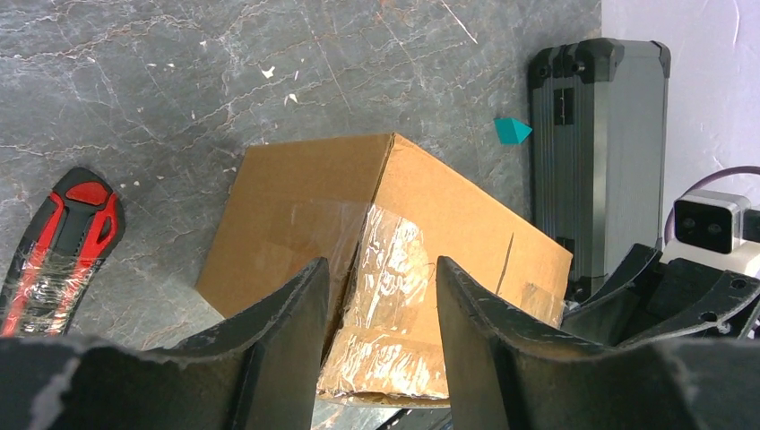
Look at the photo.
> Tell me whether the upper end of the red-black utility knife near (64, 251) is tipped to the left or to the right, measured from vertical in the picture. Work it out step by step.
Ends: upper (101, 174); lower (21, 338)
Result: to the right
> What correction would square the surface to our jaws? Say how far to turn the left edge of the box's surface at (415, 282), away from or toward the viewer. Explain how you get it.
Normal (right, down, forward): [0.61, 0.10, -0.78]
Line between the fingertips: [1.00, -0.01, -0.01]
Result: turn it away from the viewer by 38°
